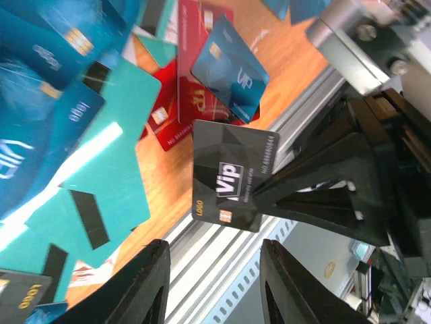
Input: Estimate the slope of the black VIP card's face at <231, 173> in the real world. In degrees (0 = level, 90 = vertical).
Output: 56°
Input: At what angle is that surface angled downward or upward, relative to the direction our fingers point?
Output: Down by 5°
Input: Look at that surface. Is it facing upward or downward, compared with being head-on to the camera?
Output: Down
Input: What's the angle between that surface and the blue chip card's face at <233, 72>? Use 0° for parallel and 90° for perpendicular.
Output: 57°
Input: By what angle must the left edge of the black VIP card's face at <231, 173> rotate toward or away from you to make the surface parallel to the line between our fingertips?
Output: Turn it toward me by 12°
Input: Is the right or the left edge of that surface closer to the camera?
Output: Right
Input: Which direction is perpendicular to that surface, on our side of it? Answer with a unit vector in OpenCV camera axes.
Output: [-0.21, 0.51, -0.83]
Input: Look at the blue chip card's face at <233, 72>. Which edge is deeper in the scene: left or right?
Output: Right
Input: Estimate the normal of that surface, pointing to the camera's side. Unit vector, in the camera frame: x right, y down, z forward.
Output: [0.68, 0.25, -0.69]
